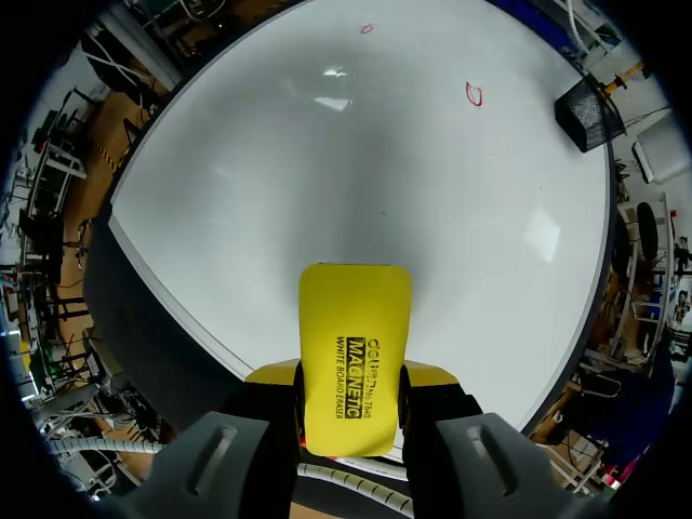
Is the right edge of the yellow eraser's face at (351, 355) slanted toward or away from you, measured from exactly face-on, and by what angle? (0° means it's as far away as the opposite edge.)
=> 3 degrees away
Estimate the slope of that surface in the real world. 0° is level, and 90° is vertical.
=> 3 degrees
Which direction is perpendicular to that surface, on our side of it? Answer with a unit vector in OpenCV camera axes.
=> (0.03, -0.07, -1.00)
